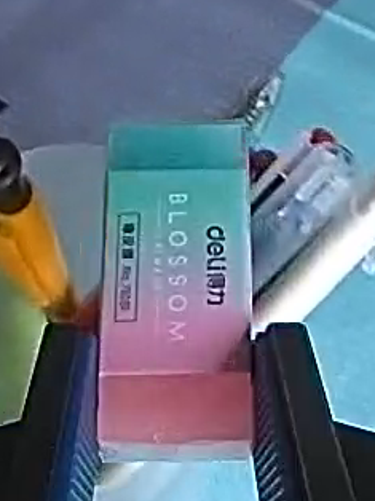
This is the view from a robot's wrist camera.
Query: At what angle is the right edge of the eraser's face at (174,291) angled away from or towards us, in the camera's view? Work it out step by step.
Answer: Normal (right, down, forward): (-0.04, -0.56, -0.83)
Result: Towards us by 3 degrees.
